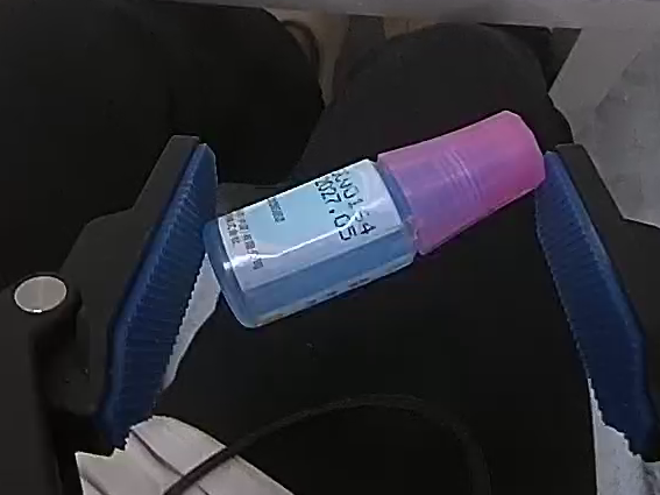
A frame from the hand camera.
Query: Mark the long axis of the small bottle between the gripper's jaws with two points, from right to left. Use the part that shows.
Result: (532, 136) and (219, 287)
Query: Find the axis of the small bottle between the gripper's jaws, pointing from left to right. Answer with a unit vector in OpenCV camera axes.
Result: (0.88, -0.42, 0.20)
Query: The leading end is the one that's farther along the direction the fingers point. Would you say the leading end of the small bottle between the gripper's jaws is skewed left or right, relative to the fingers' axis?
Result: right
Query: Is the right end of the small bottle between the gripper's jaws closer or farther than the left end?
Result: farther
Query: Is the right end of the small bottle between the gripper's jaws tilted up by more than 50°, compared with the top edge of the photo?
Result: no
